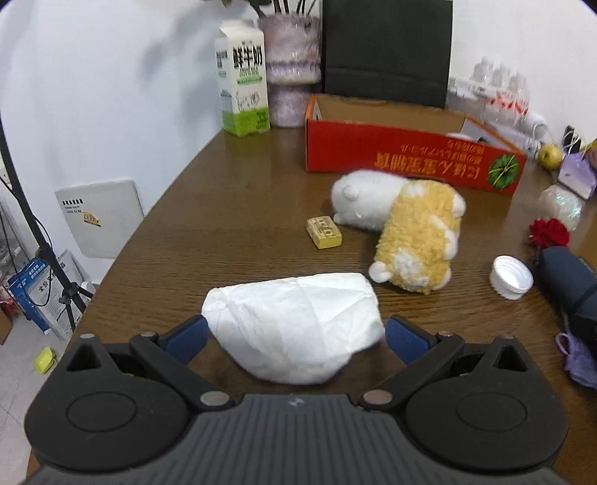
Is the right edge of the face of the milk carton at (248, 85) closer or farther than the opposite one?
Farther.
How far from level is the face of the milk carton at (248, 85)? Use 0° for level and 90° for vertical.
90°.
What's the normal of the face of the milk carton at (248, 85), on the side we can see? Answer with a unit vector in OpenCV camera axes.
(0.58, 0.50, -0.65)
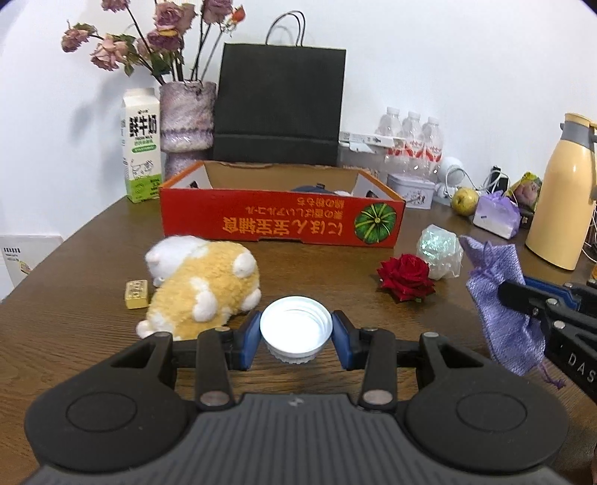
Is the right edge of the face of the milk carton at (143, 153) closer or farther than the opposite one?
Farther.
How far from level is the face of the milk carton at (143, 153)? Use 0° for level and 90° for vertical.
89°.
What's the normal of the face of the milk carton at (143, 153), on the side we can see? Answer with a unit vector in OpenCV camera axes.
(0.69, 0.34, -0.64)
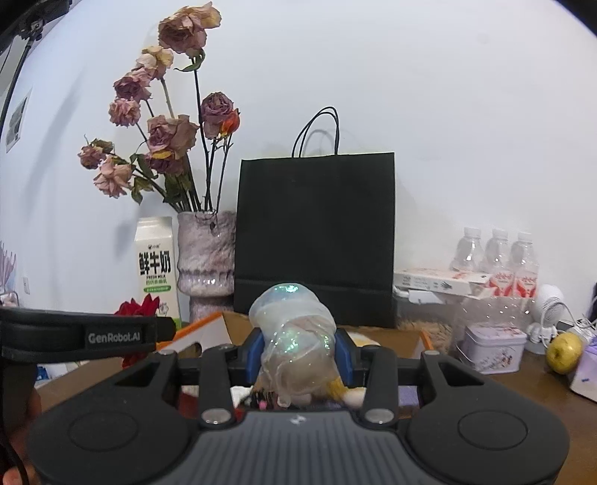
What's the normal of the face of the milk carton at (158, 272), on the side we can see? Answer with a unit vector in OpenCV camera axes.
(0.41, 0.04, -0.91)
